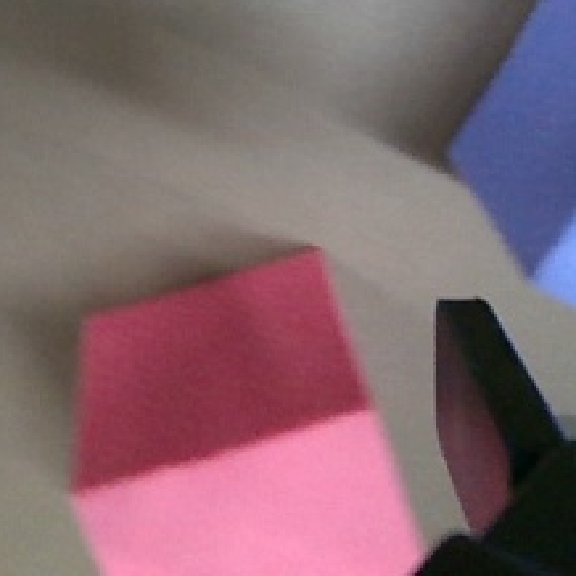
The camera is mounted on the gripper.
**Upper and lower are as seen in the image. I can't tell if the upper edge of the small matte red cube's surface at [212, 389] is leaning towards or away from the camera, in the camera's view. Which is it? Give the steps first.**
Normal (right, down, forward): [-0.26, -0.78, -0.57]
Result: away

